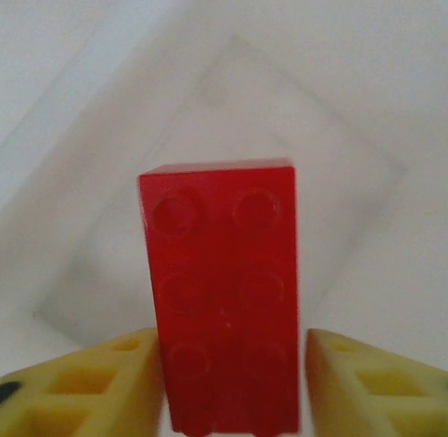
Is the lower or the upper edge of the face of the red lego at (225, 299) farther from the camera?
The lower edge
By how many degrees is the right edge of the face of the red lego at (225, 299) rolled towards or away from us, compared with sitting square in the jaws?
2 degrees towards us
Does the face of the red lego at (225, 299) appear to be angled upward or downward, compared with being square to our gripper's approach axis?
Upward
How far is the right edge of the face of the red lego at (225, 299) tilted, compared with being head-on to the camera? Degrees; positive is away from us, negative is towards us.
-4
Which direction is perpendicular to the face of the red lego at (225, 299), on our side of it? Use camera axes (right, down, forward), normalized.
x=-0.07, y=0.21, z=-0.98
